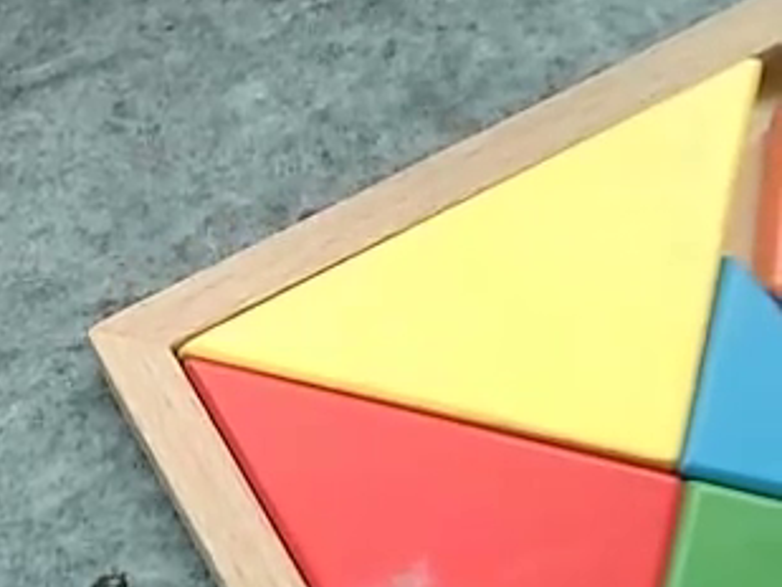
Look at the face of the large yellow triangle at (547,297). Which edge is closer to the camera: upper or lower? The lower edge
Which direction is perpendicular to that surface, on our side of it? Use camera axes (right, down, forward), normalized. x=0.06, y=-0.51, z=-0.86
